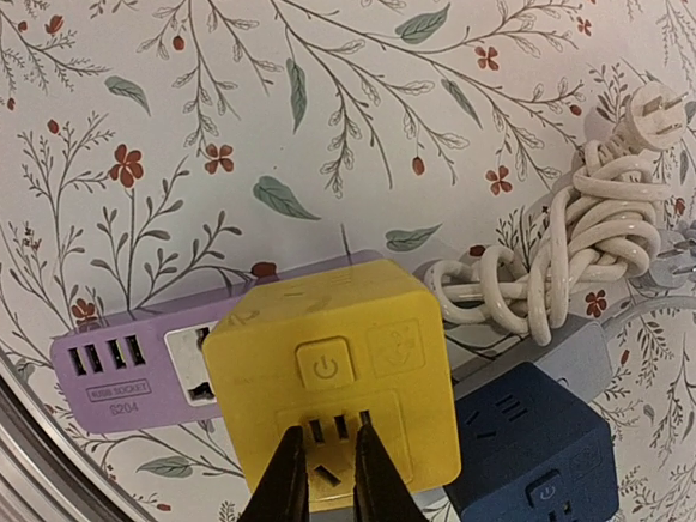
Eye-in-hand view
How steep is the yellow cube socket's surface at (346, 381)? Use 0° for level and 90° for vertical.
3 degrees.
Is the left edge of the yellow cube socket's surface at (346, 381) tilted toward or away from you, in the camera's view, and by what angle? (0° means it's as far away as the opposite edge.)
3 degrees toward.
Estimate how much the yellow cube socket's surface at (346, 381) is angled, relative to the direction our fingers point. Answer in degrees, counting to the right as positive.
0
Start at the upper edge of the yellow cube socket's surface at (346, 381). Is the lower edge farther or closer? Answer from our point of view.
Farther.
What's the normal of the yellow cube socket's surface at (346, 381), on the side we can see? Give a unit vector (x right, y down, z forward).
x=0.06, y=0.11, z=-0.99
